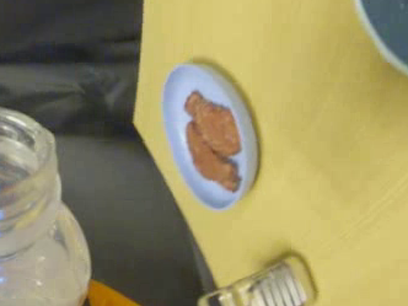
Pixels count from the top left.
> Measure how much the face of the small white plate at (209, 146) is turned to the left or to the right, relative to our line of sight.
to the left by 62°
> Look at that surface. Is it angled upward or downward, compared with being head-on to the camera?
downward
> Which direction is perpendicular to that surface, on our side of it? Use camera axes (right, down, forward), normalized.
x=-0.88, y=0.17, z=-0.45
